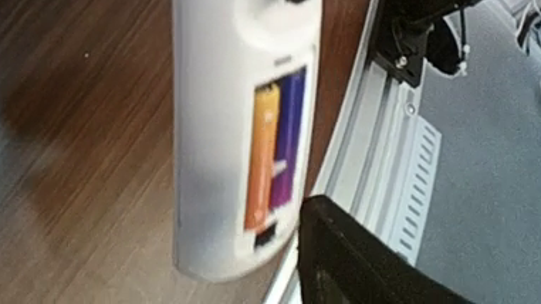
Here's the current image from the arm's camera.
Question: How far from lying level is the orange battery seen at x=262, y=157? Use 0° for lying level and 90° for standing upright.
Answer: 42°

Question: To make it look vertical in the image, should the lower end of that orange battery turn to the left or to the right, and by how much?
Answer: turn it to the right by 5°

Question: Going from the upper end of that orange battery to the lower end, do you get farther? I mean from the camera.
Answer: yes

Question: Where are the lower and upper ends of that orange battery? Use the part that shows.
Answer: x=254, y=230 and x=267, y=84

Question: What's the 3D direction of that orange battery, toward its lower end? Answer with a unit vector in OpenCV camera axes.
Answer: (-0.06, 0.84, 0.54)

